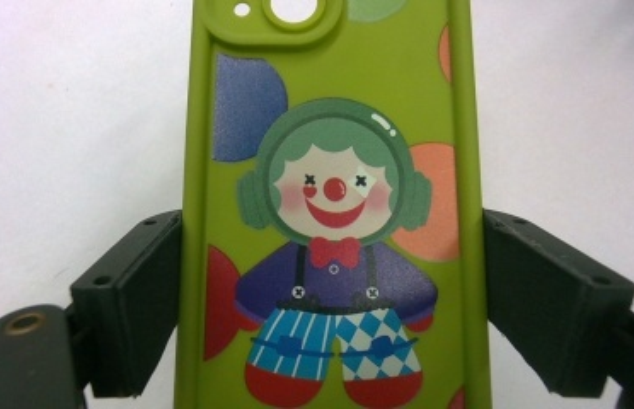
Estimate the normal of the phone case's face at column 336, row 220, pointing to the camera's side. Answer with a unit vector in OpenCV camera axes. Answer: (0.05, -0.10, -0.99)
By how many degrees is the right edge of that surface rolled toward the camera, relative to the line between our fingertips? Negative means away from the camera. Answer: 0
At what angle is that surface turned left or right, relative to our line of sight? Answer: Right by 6 degrees.
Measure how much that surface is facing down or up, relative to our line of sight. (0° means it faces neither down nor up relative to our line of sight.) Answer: Up by 4 degrees.
